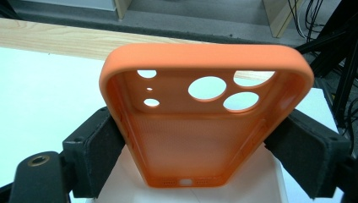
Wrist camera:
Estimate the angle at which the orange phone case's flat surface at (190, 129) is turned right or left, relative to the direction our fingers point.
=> 0°
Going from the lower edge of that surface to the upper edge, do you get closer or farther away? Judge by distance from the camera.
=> closer
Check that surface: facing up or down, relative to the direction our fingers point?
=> down
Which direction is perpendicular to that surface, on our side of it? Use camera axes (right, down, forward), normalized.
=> (0.00, 0.75, -0.66)
